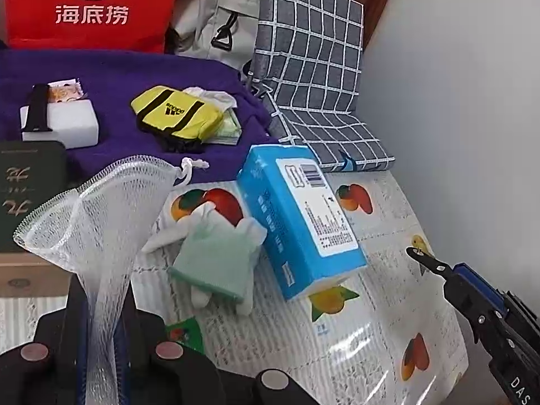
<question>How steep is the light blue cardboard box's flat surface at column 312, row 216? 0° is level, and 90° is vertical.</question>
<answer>2 degrees.</answer>
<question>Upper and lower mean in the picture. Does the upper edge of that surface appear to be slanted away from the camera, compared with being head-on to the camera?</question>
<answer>Yes.</answer>
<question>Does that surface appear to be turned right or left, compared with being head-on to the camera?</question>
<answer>Right.</answer>
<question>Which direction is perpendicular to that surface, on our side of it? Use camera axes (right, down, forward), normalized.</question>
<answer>[0.47, -0.56, -0.68]</answer>
